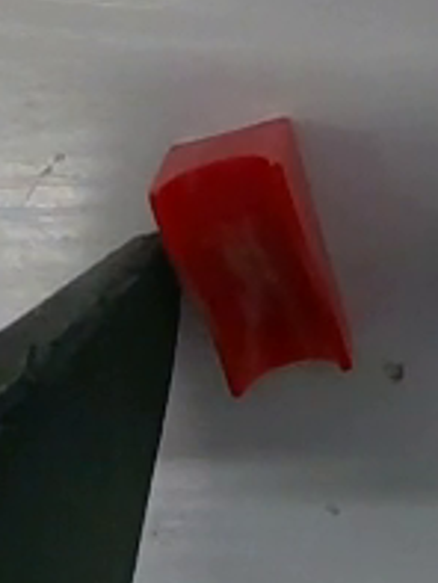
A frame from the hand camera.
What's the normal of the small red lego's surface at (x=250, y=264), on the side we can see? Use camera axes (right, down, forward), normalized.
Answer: [-0.07, 0.56, -0.83]
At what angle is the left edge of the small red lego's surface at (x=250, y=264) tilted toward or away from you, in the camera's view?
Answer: Away by 3 degrees
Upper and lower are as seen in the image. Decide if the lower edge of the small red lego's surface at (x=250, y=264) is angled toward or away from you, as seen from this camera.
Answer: Away
